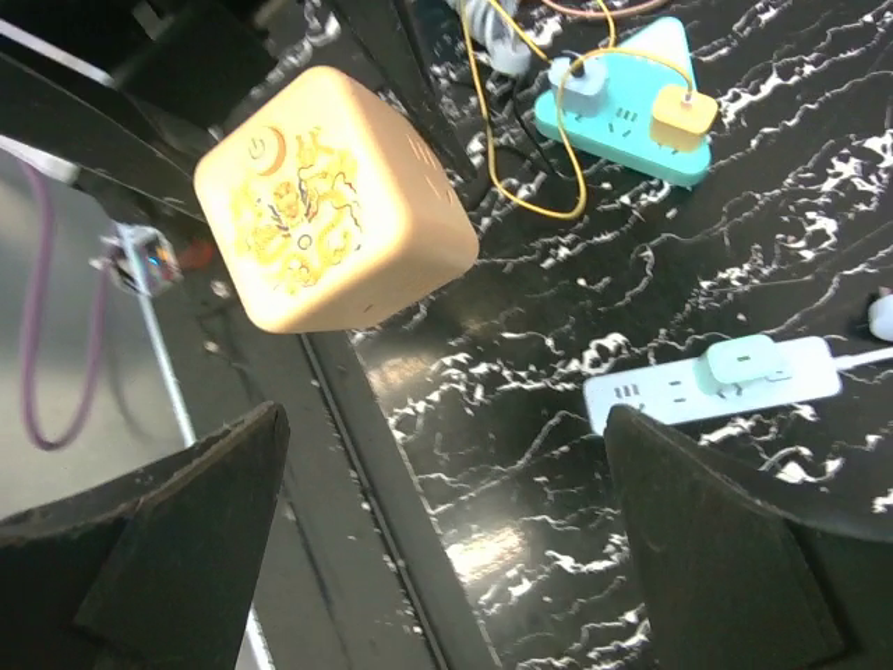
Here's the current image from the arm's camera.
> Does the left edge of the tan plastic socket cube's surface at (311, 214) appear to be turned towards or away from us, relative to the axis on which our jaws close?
away
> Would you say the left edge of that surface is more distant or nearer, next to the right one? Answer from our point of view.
more distant
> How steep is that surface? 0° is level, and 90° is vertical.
19°
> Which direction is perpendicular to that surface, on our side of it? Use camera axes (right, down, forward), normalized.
[-0.37, 0.02, -0.93]
